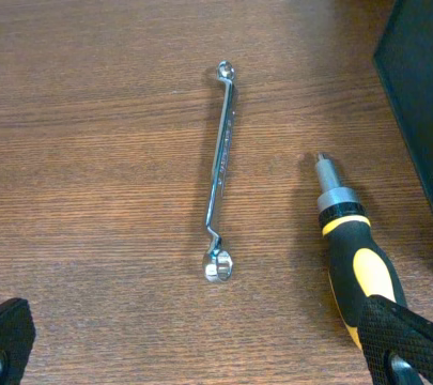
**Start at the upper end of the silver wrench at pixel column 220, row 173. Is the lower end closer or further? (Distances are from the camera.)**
Closer.

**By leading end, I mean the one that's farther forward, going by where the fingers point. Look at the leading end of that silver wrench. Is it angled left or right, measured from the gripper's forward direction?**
Right.

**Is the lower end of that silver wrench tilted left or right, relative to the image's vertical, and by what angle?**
6° left.

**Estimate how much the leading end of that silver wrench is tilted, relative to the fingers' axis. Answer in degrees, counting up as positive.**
37

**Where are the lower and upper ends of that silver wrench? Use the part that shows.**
column 209, row 281 and column 232, row 61

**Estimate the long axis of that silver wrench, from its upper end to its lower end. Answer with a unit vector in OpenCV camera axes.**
(-0.10, 0.88, -0.46)

